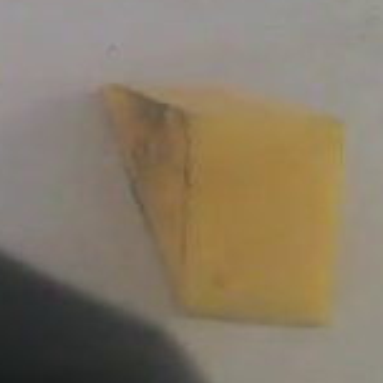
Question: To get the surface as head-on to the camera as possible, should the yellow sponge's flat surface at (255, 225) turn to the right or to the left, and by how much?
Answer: turn it 15° left

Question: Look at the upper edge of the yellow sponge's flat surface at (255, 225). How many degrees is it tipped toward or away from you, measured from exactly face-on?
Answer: 28° toward

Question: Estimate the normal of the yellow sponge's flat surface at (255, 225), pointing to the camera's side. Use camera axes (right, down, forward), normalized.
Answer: x=0.20, y=0.44, z=-0.88

